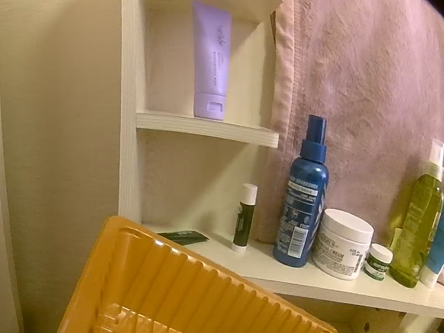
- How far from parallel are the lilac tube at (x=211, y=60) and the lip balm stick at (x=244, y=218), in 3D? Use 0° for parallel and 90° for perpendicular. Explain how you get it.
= Ends: lower (x=208, y=119); upper (x=211, y=2)
Axis, upper to lower (right, down, forward): x=-0.14, y=0.98, z=0.17
Other ends: upper (x=250, y=184); lower (x=237, y=252)
Other axis, lower to upper: x=0.15, y=-0.98, z=-0.12
Result: 3°.
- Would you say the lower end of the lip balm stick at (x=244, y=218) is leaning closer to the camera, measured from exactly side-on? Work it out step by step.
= Ends: lower (x=237, y=252); upper (x=250, y=184)
Axis, upper to lower (right, down, forward): x=-0.15, y=0.98, z=0.12
Result: No.
